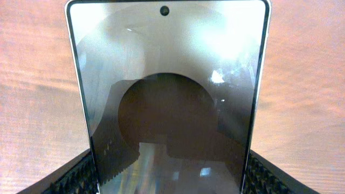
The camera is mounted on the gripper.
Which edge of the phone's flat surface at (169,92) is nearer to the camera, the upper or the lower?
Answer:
the upper edge
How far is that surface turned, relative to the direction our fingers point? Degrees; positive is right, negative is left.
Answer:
-2
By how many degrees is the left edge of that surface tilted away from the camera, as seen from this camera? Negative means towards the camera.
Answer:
3
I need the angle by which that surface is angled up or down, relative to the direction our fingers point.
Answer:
up by 9 deg
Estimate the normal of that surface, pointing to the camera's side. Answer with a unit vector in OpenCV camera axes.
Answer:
[-0.04, 0.29, -0.96]
